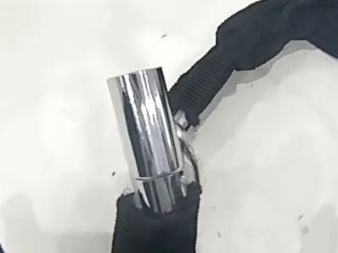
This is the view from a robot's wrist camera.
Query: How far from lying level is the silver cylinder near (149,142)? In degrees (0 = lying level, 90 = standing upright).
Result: 20 degrees
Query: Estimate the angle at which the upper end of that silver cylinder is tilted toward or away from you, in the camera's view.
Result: 3 degrees toward me
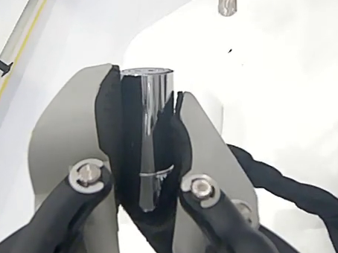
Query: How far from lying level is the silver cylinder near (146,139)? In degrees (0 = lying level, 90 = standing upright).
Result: 30 degrees
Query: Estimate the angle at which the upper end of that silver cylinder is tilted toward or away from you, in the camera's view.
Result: 5 degrees toward me
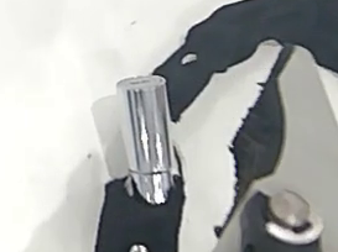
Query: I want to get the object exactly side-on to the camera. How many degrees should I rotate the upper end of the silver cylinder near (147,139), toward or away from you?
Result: Turn it 15 degrees away from me
